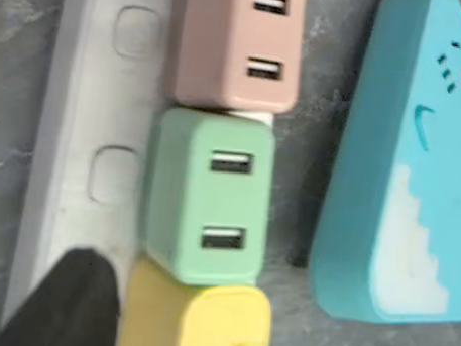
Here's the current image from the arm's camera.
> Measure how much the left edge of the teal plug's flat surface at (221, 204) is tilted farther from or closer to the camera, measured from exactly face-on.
22 degrees closer.
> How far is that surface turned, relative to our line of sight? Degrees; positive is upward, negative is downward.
-6
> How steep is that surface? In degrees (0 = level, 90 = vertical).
9 degrees.
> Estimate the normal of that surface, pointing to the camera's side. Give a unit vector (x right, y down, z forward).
[0.39, 0.06, -0.92]
